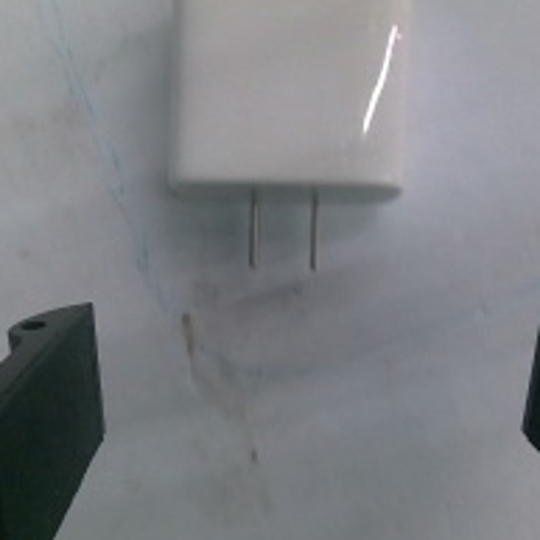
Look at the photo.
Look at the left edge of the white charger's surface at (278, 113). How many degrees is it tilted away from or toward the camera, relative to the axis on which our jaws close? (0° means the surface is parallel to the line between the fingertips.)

Away by 5 deg.

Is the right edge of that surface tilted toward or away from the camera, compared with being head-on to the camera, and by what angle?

Toward by 3 deg.

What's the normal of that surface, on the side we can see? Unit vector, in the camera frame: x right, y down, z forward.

[-0.07, 0.03, -1.00]

